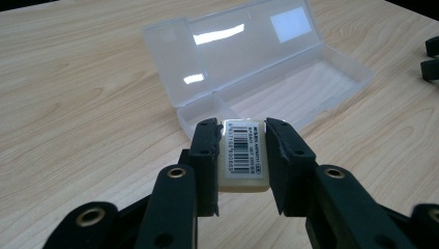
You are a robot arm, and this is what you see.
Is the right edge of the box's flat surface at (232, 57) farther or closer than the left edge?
farther
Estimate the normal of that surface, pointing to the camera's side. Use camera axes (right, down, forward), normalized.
[0.47, -0.02, -0.88]
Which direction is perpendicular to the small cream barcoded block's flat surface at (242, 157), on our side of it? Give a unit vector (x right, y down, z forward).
[-0.02, -0.53, -0.85]
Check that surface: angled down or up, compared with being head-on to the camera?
up
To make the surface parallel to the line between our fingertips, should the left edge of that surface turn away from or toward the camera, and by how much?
turn it toward the camera by 1°
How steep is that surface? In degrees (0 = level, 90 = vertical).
7°
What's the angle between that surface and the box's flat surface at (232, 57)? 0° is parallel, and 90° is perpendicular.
41°
